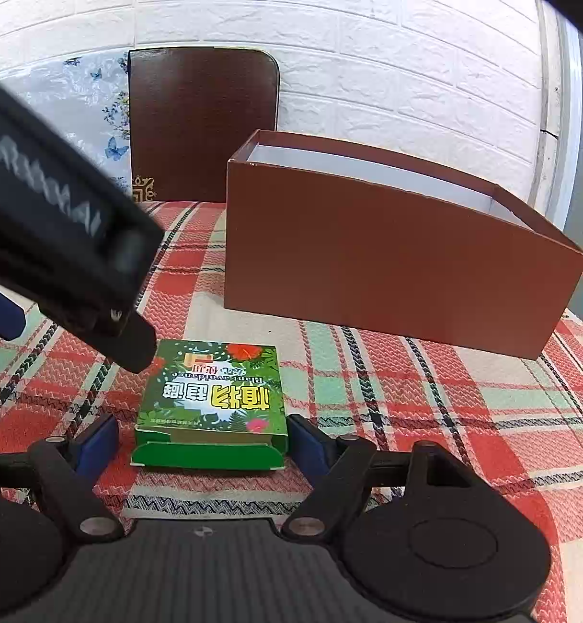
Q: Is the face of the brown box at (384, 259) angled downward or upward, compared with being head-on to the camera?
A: downward
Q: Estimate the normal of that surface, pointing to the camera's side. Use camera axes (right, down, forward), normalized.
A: [-0.05, 0.61, -0.79]
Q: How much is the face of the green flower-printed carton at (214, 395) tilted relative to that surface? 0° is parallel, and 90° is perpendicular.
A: 82°
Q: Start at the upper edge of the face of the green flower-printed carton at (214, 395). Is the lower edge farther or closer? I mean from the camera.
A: closer
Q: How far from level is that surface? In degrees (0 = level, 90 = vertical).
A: 2°
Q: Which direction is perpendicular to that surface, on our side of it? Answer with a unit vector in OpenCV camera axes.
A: [0.12, -0.86, -0.50]
